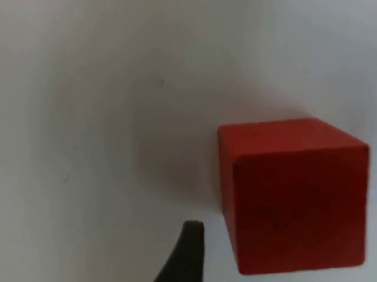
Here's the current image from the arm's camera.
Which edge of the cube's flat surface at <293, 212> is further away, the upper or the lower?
Lower

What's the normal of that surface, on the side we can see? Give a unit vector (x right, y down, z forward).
[-0.01, 0.19, -0.98]

